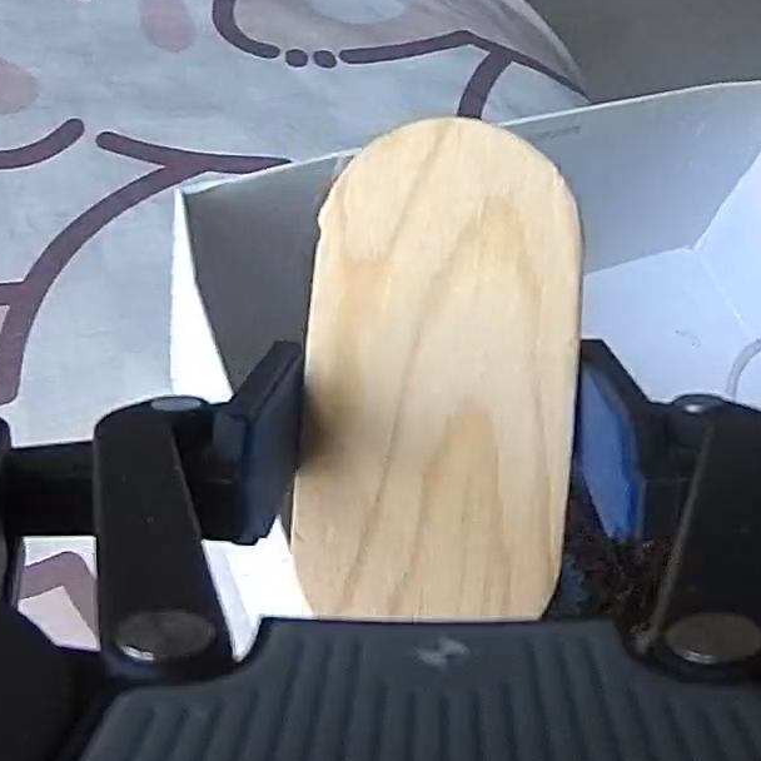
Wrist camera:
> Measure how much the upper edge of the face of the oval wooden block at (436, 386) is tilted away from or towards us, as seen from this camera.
1 degree away
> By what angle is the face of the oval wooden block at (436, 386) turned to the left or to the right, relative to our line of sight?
5 degrees left
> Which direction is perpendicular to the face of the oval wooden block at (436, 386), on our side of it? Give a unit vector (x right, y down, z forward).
[-0.14, -0.02, -0.99]
